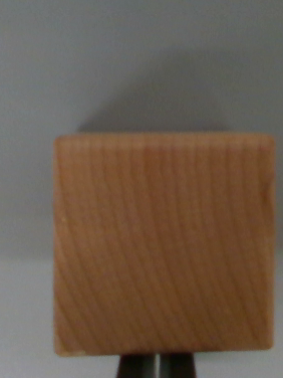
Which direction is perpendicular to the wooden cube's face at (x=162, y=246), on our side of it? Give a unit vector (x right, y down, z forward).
x=0.00, y=0.18, z=-0.98

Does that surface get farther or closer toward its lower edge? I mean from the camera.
Farther.

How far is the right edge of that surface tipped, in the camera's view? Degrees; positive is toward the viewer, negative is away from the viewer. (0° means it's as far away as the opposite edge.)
-2

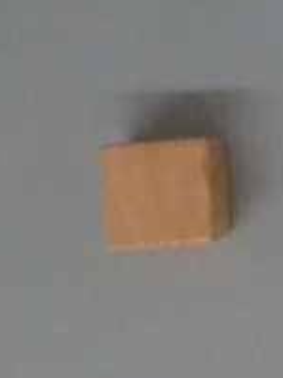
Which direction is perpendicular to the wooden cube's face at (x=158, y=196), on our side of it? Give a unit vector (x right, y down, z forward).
x=-0.23, y=0.06, z=-0.97

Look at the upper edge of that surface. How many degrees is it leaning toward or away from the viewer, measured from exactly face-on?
Toward the viewer by 4°.

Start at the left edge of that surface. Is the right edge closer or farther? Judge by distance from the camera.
Closer.

